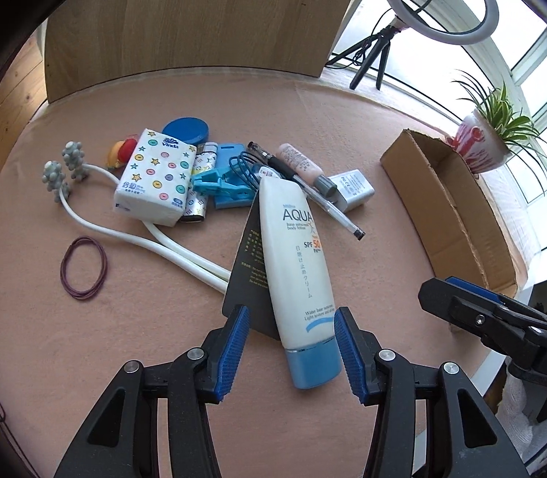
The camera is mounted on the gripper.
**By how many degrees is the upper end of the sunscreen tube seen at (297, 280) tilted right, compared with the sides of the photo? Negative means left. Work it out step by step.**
Ends: upper (278, 173); lower (316, 386)
Result: -10

